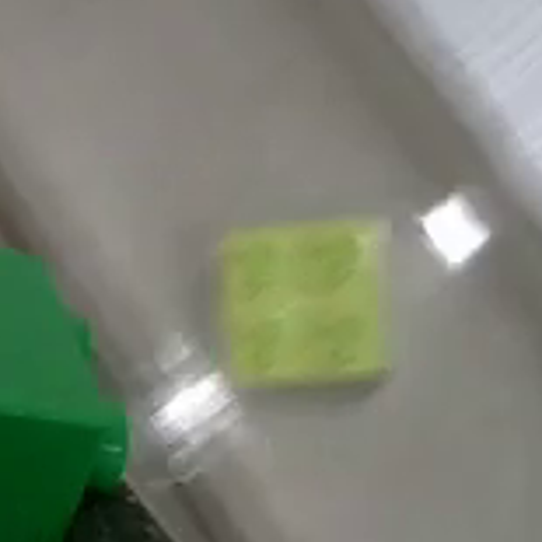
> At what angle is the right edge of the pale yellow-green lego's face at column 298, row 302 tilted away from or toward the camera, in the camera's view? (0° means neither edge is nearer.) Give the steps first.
Normal (right, down, forward): [-0.06, -0.11, -0.99]
Result: 2 deg toward
